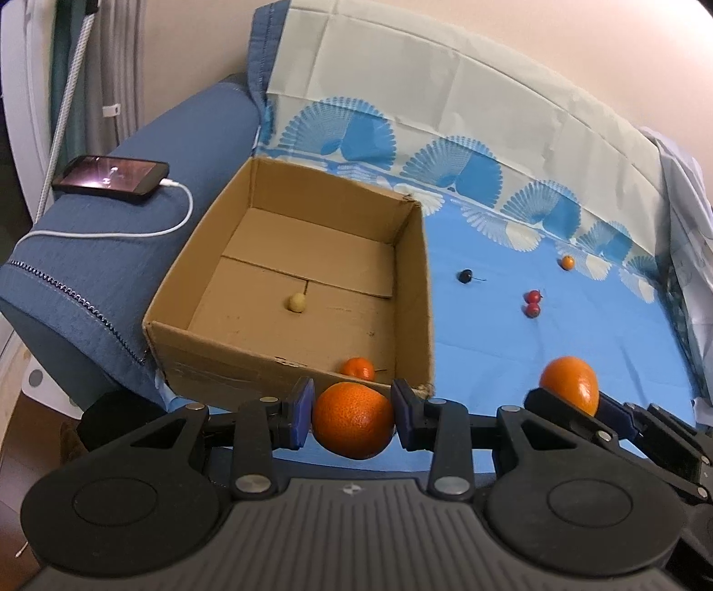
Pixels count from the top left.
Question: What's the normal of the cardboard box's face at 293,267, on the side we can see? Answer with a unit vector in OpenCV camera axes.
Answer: x=0.27, y=-0.62, z=-0.74

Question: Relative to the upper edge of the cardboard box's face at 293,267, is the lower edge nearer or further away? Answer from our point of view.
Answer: nearer

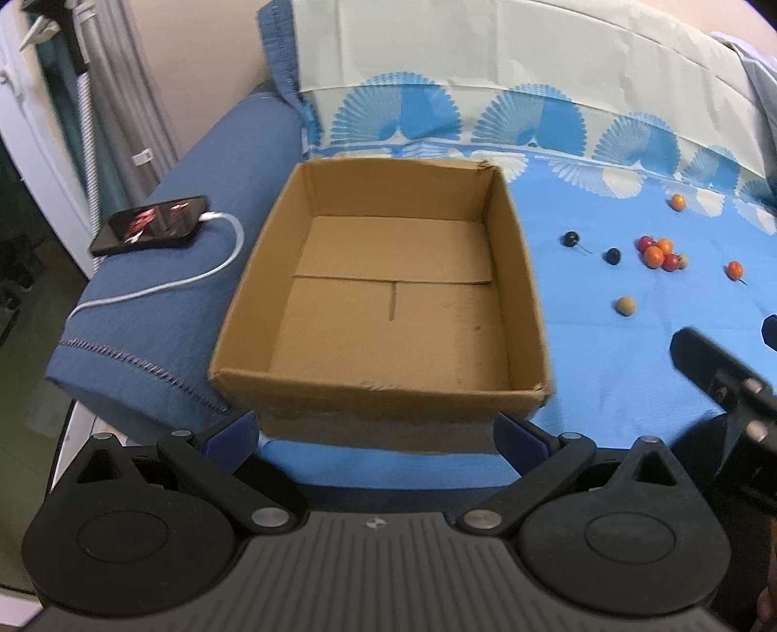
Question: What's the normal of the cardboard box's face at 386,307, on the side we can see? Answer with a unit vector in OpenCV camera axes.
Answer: x=-0.04, y=-0.59, z=-0.81

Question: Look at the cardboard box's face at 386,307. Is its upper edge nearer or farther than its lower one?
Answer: farther

